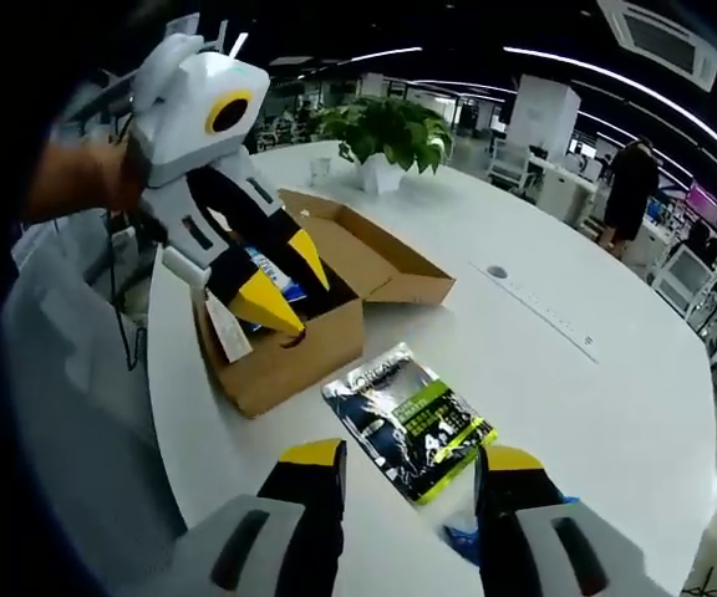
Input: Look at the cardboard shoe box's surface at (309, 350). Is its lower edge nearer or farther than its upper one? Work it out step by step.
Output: Normal (right, down, forward): [0.56, 0.54, -0.63]
Result: farther
